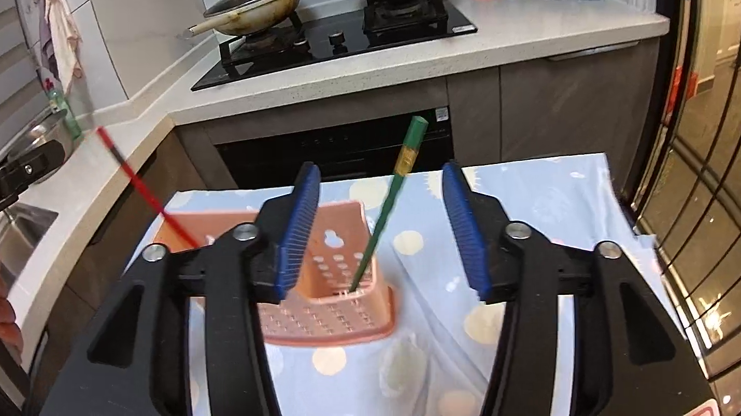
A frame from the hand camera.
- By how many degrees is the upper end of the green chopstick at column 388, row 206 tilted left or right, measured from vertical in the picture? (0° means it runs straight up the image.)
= Right by 22°
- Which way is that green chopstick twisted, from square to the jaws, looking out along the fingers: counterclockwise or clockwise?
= Clockwise
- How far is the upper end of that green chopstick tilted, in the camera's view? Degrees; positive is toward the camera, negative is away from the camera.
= 32
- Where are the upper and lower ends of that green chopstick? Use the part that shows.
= column 422, row 117 and column 351, row 293
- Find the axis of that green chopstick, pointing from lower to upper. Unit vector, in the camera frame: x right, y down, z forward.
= [0.30, -0.81, -0.51]
